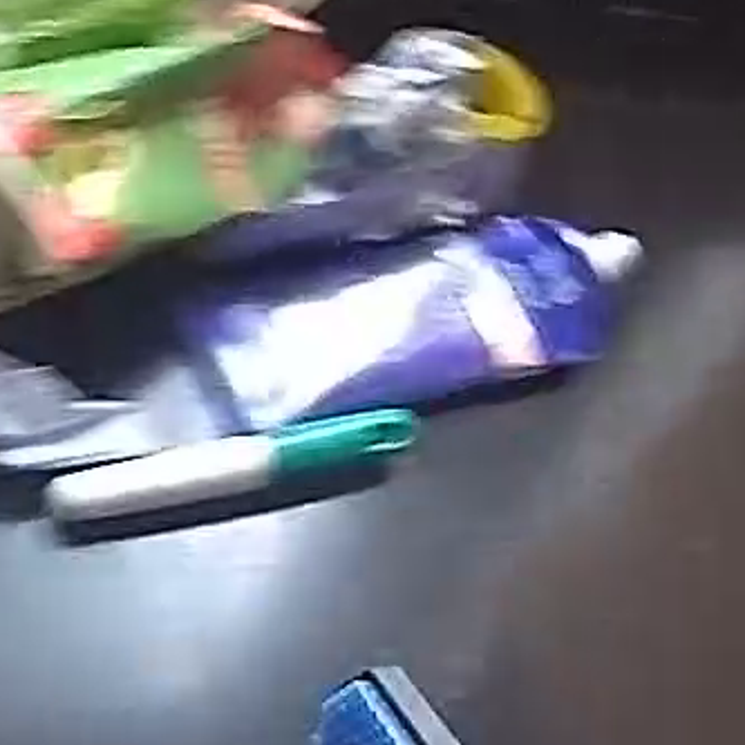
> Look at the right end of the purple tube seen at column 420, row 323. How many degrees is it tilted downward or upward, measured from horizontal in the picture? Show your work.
Ends: right column 643, row 265; left column 195, row 377
Result: 14° up
